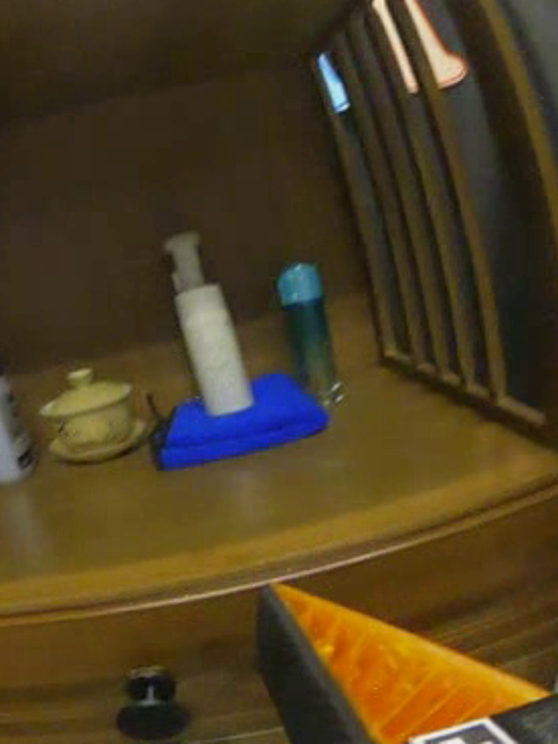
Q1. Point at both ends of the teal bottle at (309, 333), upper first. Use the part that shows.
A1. (294, 261) and (322, 406)

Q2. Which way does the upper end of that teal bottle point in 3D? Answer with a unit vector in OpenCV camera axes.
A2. x=-0.16, y=-0.92, z=-0.35

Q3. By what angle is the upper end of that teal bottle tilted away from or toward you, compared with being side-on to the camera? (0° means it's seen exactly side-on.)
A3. 18 degrees toward.

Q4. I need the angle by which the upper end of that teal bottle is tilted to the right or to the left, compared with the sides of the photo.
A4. 11 degrees left.

